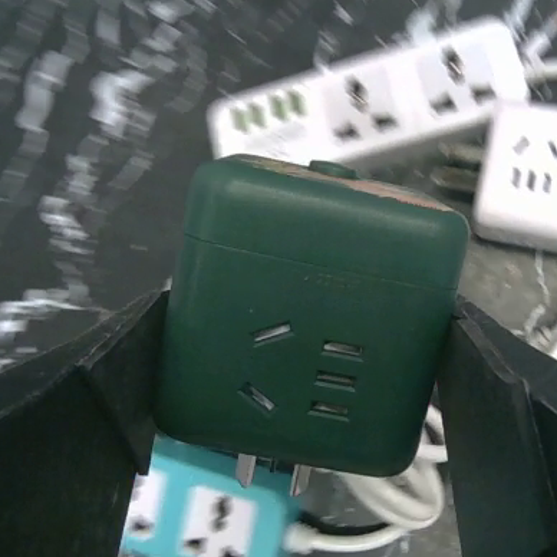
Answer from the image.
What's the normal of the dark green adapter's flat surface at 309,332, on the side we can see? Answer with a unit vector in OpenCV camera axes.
(-0.10, 0.23, -0.97)
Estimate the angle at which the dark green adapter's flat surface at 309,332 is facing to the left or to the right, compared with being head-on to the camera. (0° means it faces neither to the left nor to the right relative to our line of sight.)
Left by 3 degrees
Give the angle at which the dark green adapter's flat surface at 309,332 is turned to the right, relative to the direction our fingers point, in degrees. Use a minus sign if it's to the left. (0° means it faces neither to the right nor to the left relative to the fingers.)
-2
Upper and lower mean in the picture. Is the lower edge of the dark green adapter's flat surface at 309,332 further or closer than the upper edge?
Further
